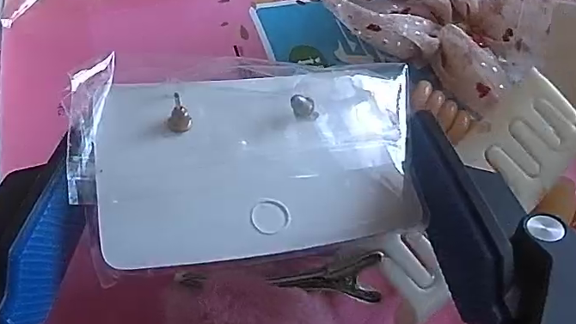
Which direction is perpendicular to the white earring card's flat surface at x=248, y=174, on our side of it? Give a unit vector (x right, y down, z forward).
x=0.18, y=-0.34, z=-0.92
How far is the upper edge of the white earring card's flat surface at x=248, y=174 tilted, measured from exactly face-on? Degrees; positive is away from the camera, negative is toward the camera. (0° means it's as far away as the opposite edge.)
18
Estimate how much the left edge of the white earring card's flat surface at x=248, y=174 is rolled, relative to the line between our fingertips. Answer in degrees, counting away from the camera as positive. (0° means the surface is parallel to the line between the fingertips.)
-6
